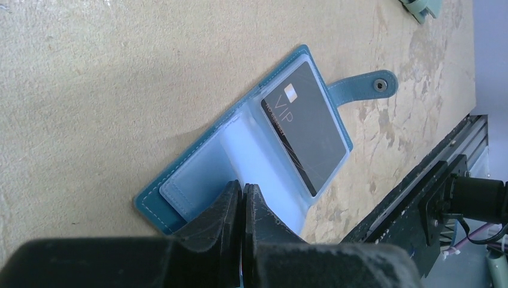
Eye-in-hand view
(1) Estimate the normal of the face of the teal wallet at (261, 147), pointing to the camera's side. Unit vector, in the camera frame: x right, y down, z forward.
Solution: (0.58, 0.03, -0.81)
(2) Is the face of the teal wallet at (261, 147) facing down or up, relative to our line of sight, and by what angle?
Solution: Down by 3 deg
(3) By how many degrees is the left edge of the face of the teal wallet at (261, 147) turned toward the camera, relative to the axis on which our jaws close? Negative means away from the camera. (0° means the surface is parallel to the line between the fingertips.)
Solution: 36
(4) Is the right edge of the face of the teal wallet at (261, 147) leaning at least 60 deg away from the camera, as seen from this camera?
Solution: Nope
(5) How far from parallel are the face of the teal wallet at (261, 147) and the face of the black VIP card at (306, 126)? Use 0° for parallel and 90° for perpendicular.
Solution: 1 deg
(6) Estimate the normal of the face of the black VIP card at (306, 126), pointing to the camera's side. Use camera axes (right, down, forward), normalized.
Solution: (0.60, 0.02, -0.80)
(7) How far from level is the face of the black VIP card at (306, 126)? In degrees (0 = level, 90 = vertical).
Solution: 2 deg
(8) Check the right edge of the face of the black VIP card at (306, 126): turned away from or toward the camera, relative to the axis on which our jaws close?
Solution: Away
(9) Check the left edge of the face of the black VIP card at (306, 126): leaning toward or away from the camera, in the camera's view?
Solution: Toward
